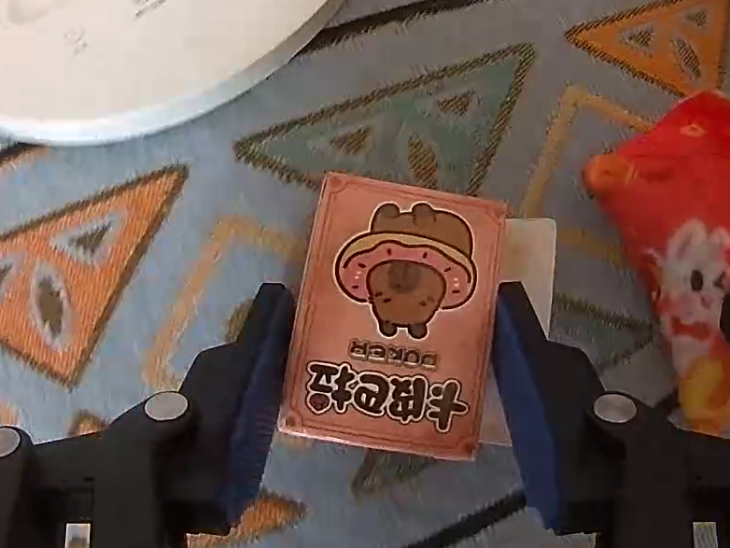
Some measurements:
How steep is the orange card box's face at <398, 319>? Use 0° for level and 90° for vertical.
4 degrees.

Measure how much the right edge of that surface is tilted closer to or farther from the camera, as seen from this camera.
5 degrees farther.

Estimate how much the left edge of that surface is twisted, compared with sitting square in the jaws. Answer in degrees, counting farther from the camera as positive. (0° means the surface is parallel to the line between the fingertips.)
-3

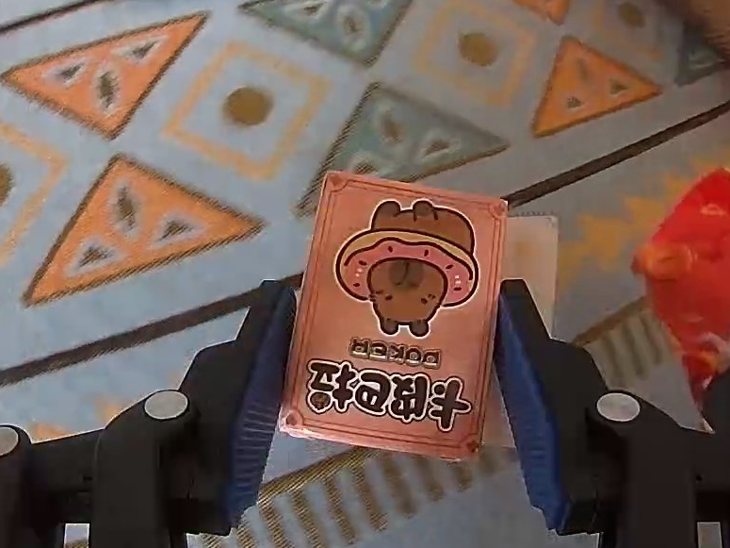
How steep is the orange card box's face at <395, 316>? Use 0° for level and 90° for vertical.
7 degrees.

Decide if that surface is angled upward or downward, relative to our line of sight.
Up.

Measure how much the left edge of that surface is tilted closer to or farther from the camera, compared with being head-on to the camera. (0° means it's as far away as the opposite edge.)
9 degrees closer.

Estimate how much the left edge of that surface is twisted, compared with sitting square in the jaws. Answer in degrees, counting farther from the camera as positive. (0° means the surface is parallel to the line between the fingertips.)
-7

